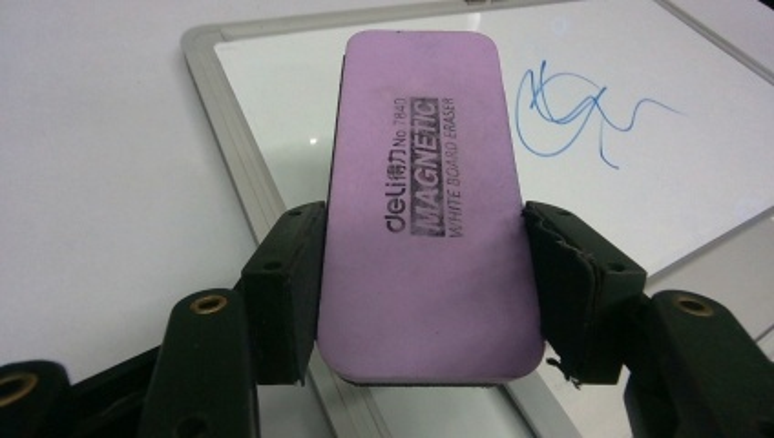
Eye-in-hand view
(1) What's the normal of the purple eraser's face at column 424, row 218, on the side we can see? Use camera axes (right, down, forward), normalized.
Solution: [0.02, -0.40, -0.92]
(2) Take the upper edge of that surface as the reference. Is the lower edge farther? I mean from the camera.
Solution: no
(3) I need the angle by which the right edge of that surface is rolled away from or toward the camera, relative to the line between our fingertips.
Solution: away from the camera by 1°
